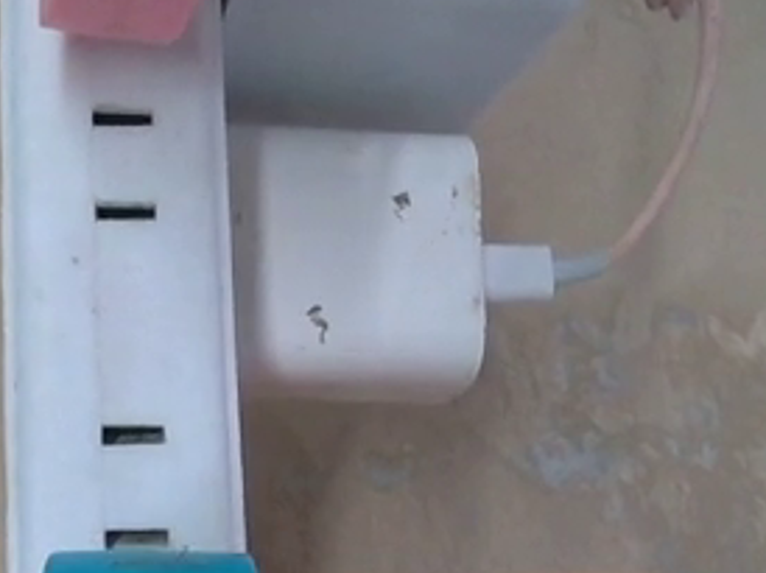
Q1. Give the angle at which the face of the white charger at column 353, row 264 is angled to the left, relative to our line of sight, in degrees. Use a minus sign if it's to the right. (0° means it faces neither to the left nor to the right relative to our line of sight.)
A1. -22

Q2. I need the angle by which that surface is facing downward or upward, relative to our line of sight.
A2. Upward by 19 deg

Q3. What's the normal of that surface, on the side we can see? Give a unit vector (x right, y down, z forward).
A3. (0.37, -0.28, -0.88)

